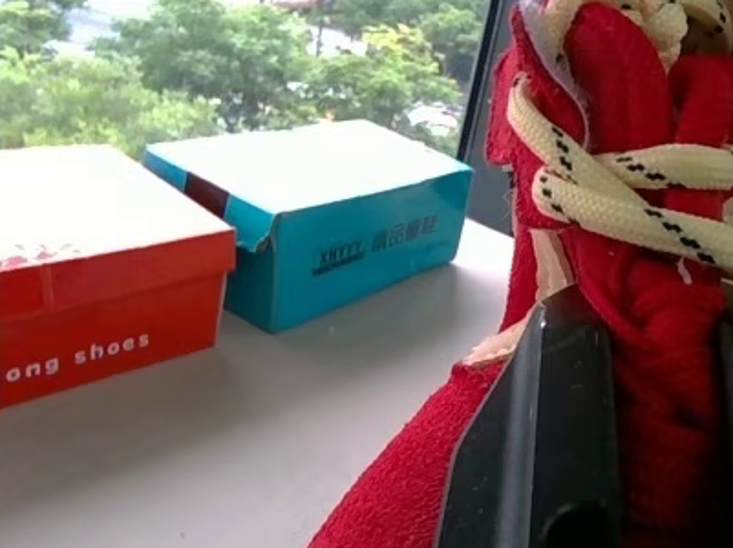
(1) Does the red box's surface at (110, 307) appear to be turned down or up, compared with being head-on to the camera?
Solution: Down
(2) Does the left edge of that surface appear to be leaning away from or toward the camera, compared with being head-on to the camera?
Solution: Toward
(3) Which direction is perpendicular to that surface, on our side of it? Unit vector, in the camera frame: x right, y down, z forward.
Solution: x=0.66, y=0.43, z=-0.62
